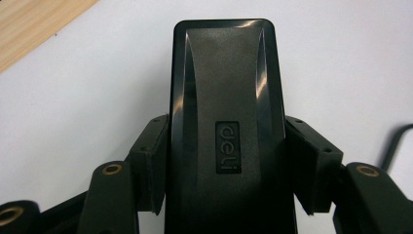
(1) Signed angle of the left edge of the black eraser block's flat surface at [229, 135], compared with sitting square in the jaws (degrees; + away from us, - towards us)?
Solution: 1
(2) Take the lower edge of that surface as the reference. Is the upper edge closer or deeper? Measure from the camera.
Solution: Deeper.
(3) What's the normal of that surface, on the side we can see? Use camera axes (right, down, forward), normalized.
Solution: [-0.02, -0.28, -0.96]
